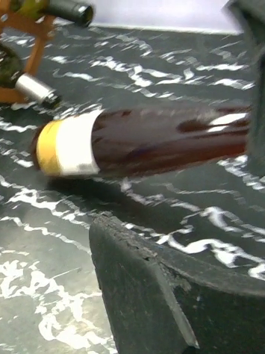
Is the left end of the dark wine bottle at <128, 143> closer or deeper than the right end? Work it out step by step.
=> Ends: left <31, 152>; right <249, 133>
Axis, right to left (right, down, forward): [-0.95, 0.02, 0.31]
Result: Deeper.
